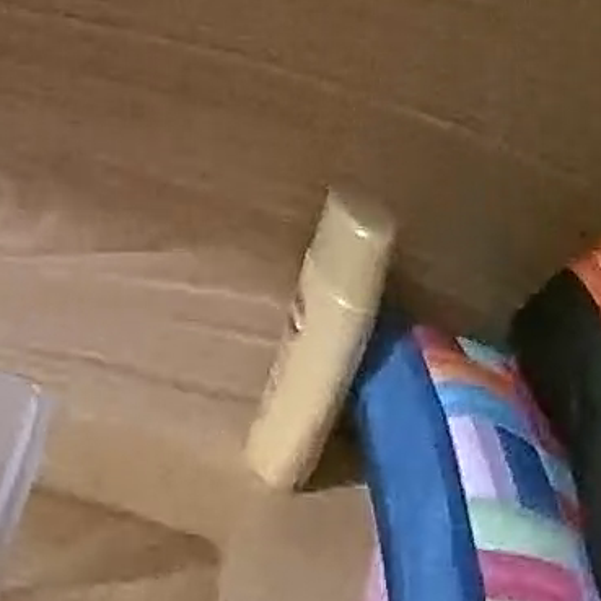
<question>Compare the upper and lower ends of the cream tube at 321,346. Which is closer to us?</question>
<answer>Upper</answer>
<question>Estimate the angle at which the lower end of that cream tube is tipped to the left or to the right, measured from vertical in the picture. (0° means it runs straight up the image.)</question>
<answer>20° left</answer>
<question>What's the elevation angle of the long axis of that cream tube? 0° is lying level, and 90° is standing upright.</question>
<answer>88°</answer>
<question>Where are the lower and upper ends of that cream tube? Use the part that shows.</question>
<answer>263,488 and 369,200</answer>
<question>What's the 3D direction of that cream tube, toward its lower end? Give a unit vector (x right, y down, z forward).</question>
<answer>[-0.32, 0.83, 0.45]</answer>
